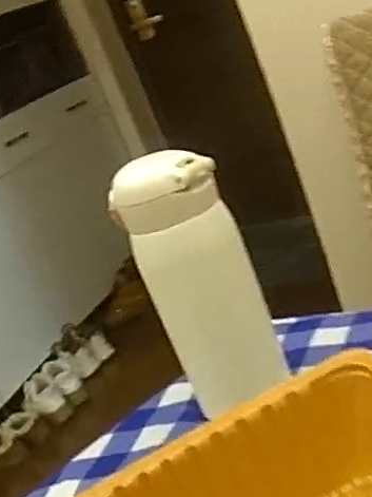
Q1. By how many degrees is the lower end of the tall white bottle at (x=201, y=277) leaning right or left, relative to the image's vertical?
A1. 20° right.

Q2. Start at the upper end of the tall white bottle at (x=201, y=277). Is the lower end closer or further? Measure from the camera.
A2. Further.

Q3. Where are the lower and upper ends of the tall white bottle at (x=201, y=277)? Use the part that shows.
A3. (x=247, y=405) and (x=154, y=151)

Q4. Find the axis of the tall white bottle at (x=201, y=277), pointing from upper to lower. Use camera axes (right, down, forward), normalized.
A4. [0.33, 0.90, 0.30]

